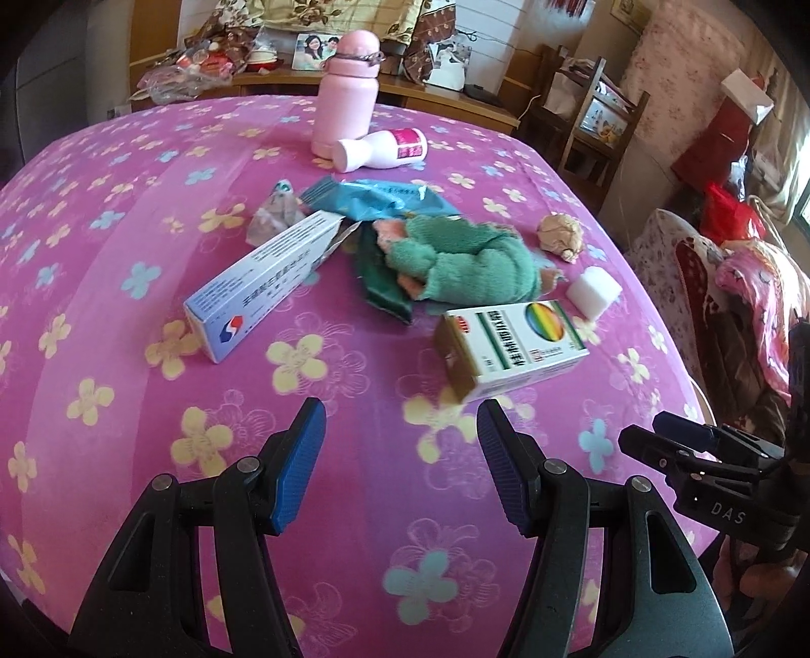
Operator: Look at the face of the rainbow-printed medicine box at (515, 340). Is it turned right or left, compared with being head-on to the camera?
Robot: Right
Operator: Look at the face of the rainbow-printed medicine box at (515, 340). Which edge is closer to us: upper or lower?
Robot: Lower
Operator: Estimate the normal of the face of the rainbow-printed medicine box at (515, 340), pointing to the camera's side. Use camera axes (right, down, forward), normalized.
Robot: [0.24, -0.57, -0.79]
